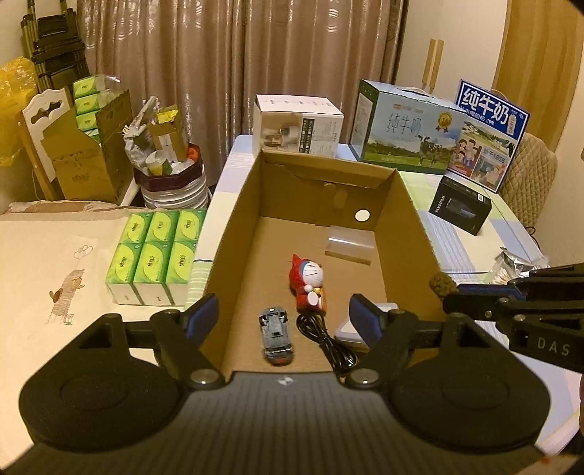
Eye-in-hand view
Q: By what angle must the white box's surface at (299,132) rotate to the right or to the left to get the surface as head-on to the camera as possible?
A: Turn it 14° to the left
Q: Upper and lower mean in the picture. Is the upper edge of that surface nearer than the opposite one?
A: Yes
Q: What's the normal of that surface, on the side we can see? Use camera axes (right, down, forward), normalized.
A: (0.20, 0.69, -0.70)
